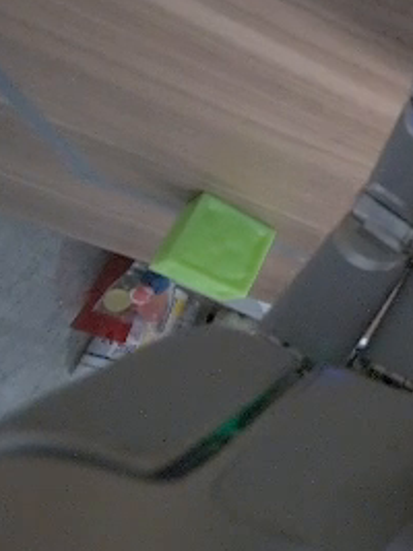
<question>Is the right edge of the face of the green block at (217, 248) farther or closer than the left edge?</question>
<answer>Farther</answer>
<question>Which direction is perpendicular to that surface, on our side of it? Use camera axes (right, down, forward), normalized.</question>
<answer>x=0.23, y=-0.08, z=-0.97</answer>
